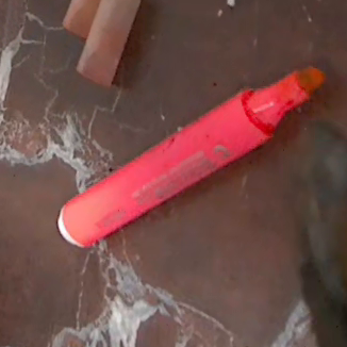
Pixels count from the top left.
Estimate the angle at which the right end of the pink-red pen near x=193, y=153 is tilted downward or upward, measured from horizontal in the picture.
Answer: Up by 32 degrees
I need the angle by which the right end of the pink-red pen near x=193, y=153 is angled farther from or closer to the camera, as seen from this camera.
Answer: Closer by 35 degrees
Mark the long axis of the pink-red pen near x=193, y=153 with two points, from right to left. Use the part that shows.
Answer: x=322, y=73 and x=62, y=235
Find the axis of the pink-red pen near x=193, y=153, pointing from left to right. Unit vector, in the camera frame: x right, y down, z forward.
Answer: (0.71, -0.39, -0.58)
